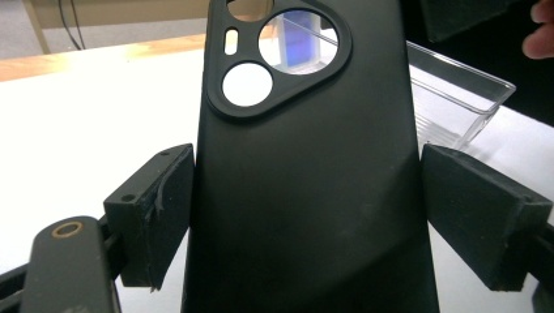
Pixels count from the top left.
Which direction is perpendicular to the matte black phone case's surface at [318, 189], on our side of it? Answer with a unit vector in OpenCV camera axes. [-0.05, -0.21, -0.98]
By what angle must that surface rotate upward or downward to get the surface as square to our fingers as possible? Turn it down by 29 deg.
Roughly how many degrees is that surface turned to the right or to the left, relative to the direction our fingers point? Left by 3 deg.
